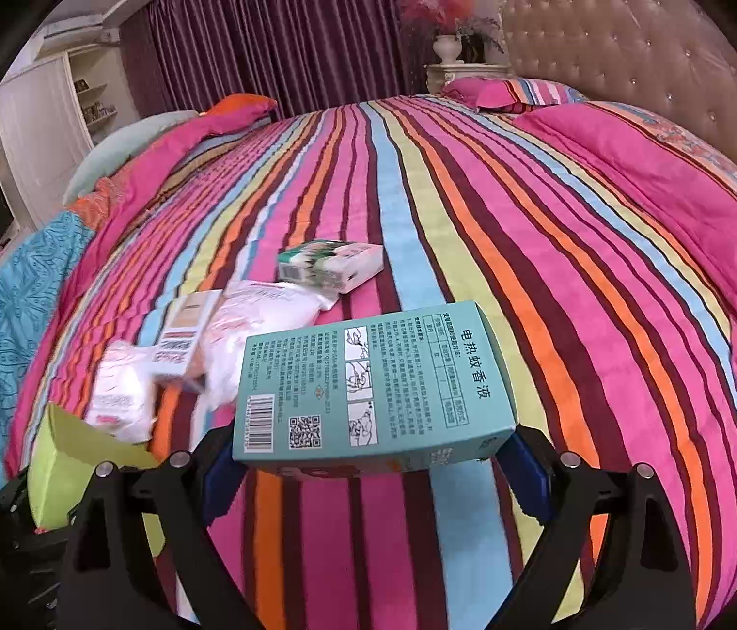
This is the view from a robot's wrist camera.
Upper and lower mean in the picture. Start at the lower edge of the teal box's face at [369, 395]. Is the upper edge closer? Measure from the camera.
no
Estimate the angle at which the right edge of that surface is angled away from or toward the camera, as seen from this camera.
toward by 9°
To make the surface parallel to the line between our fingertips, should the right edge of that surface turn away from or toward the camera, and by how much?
turn it away from the camera by 8°
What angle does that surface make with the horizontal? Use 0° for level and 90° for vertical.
6°
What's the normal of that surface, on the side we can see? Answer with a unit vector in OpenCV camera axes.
[-0.15, -0.58, -0.80]
